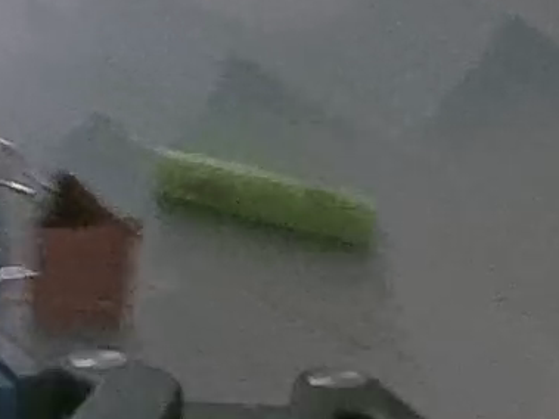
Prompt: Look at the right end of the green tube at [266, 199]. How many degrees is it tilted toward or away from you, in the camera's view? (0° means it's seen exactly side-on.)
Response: Away by 2 degrees

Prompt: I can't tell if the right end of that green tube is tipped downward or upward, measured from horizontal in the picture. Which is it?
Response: Down

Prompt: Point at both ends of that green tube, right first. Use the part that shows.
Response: [375, 228] and [155, 170]

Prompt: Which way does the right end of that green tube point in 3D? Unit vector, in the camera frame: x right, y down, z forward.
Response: [0.97, 0.25, 0.06]

